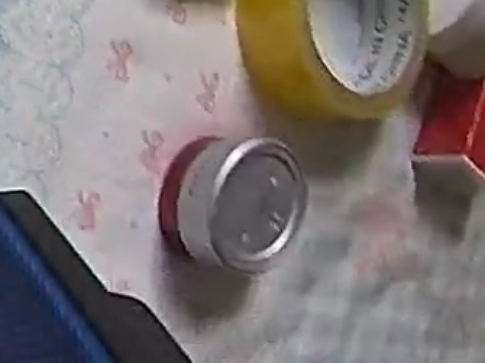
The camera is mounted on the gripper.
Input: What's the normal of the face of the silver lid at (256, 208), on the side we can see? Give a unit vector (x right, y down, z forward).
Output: [0.61, 0.11, -0.78]
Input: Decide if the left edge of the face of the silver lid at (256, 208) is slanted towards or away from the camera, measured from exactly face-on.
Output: towards
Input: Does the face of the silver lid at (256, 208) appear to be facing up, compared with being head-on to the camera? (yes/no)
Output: no
